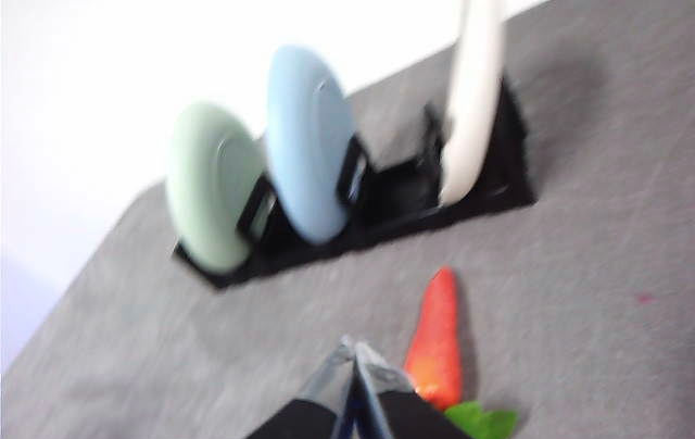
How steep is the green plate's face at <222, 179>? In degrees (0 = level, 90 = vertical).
72 deg.
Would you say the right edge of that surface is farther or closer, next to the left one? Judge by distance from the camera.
Farther.
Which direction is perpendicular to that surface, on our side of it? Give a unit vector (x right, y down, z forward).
x=0.95, y=-0.02, z=-0.32
